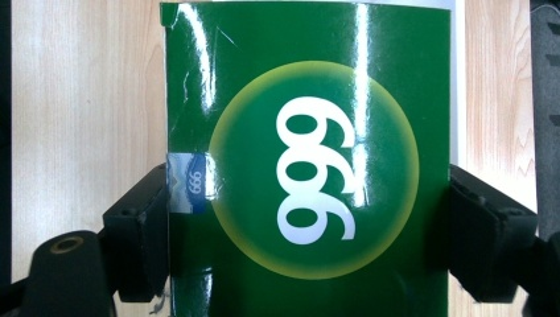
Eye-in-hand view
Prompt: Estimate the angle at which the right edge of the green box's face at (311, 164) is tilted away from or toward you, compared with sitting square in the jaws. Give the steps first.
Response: Normal (right, down, forward): (0.04, 0.04, -1.00)
Line between the fingertips: (1.00, 0.01, 0.01)
Result: 2° away from me

